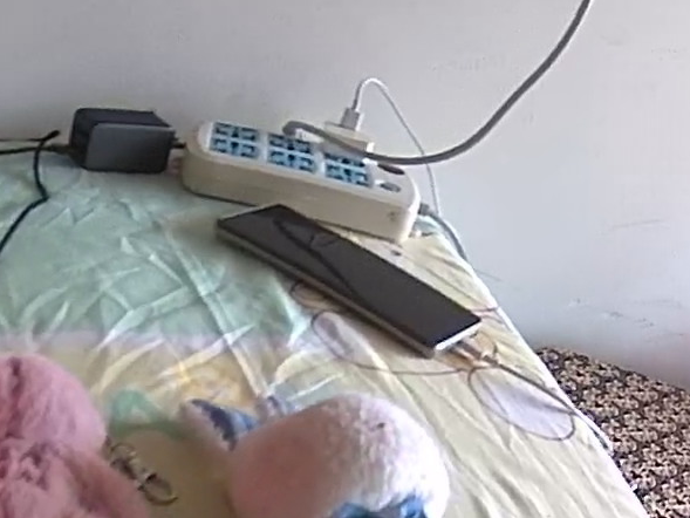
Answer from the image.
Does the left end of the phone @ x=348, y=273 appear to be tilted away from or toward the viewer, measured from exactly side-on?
away

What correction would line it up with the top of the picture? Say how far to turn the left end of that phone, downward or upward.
turn it 30 deg down

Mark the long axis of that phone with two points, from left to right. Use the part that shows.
x=225, y=208 and x=467, y=346

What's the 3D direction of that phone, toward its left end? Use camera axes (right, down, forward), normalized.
x=-0.80, y=-0.46, z=0.38

